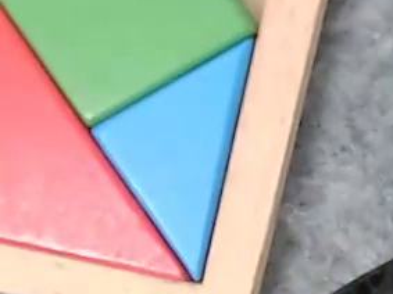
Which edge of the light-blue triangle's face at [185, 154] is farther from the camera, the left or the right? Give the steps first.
Normal (right, down, forward): x=-0.27, y=0.11, z=-0.96
Result: left
